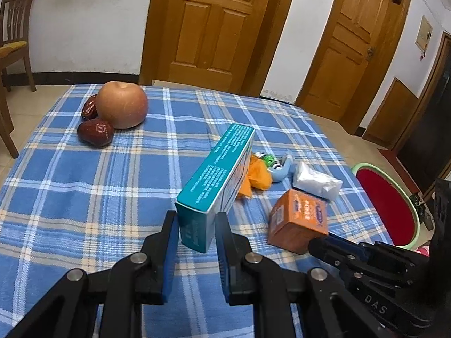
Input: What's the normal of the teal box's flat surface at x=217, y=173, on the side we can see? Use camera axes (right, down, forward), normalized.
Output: [0.05, -0.74, -0.67]
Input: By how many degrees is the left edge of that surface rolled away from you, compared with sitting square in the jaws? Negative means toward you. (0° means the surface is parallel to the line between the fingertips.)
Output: 2
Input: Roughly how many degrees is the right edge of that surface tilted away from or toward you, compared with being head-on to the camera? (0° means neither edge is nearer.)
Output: 2 degrees away from me
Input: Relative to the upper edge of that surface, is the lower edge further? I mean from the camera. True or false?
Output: False
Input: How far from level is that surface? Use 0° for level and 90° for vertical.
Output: 13 degrees
